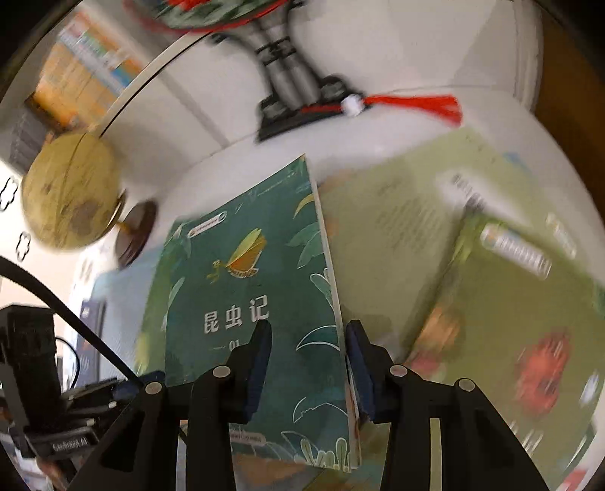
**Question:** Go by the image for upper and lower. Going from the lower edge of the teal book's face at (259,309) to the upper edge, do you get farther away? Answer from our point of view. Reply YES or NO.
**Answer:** YES

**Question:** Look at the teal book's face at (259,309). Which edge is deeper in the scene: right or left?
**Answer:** left

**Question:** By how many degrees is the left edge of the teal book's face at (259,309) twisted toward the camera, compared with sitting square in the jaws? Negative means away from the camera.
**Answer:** -28

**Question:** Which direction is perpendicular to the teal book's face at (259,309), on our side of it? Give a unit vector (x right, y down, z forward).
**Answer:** x=-0.48, y=-0.43, z=-0.77

